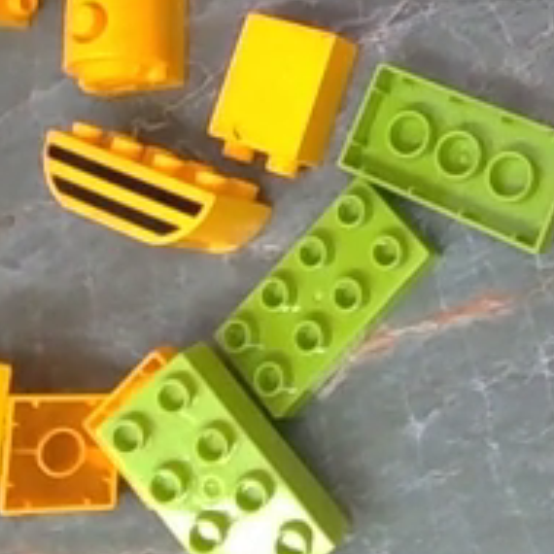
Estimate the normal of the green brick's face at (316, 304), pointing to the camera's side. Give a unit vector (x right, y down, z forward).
[-0.50, -0.07, -0.86]
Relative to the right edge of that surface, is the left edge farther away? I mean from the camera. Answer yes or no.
Yes
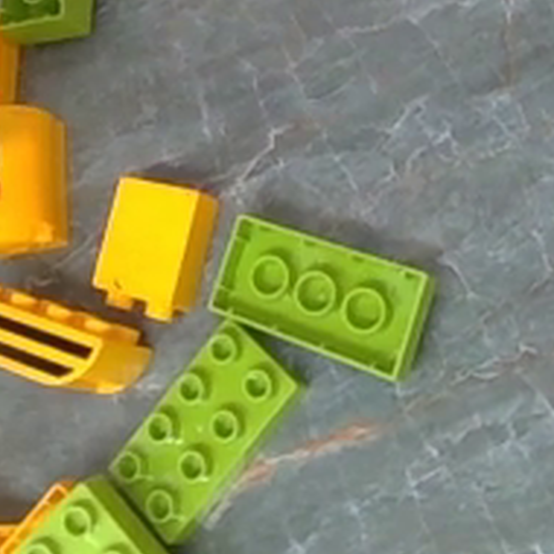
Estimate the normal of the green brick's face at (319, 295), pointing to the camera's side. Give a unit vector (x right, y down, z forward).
[-0.45, -0.10, -0.89]
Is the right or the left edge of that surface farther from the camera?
The left edge
